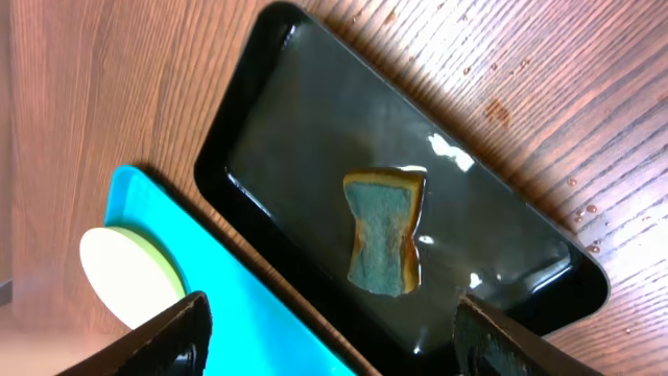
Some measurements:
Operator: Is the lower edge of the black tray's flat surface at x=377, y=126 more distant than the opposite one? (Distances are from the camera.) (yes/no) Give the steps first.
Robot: Normal (right, down, forward): (-0.45, 0.32, -0.83)
Result: Yes.
